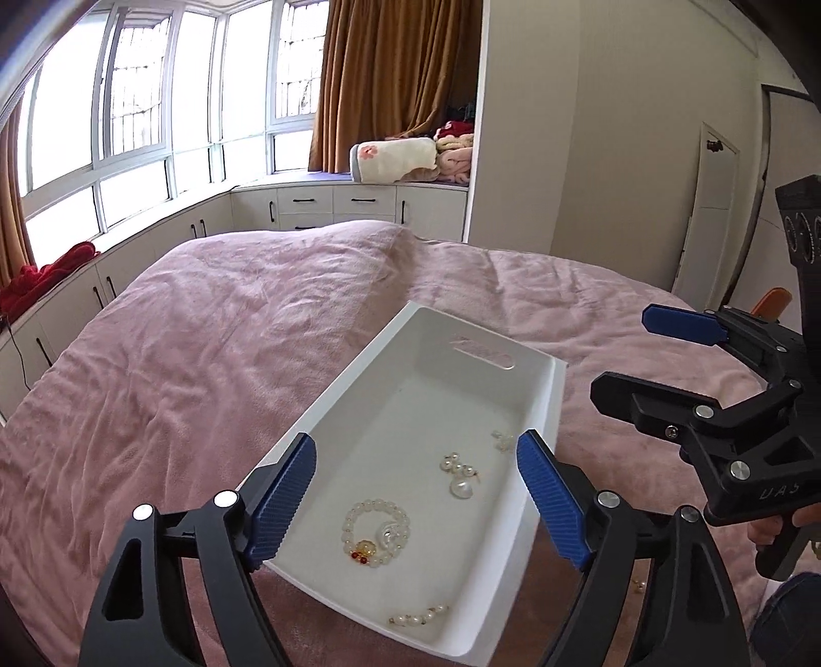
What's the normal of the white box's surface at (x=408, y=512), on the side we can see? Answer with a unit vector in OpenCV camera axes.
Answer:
[0.11, -0.78, -0.62]
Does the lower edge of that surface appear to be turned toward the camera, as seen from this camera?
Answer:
Yes
